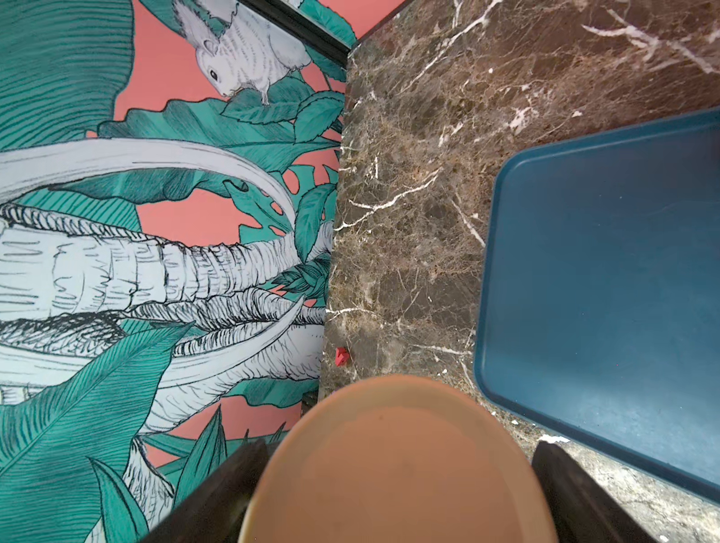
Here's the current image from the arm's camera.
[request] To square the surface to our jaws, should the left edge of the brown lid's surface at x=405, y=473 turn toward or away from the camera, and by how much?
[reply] turn it 5 degrees toward the camera
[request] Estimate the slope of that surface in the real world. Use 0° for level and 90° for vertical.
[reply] 48 degrees
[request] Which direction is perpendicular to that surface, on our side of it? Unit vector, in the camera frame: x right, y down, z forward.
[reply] (-0.18, -0.57, -0.80)
